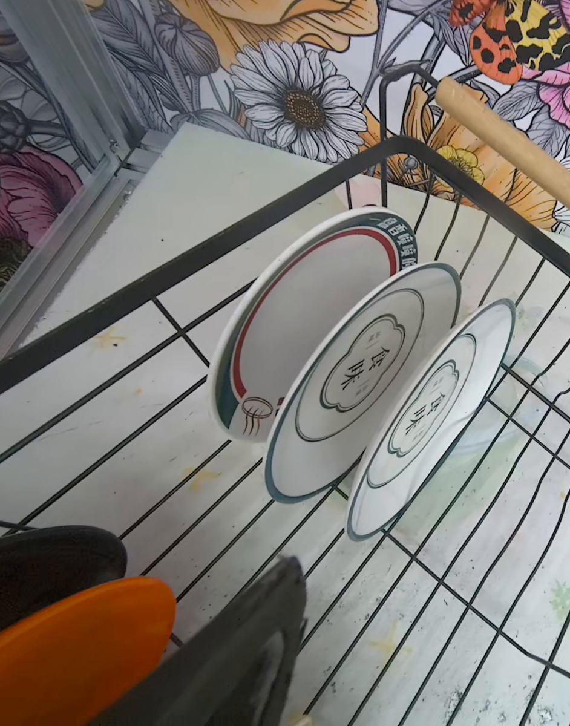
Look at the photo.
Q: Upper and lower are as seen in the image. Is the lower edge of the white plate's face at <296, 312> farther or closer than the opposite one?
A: farther
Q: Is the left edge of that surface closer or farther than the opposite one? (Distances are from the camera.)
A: closer
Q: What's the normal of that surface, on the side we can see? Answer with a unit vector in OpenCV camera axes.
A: x=0.66, y=0.58, z=-0.49
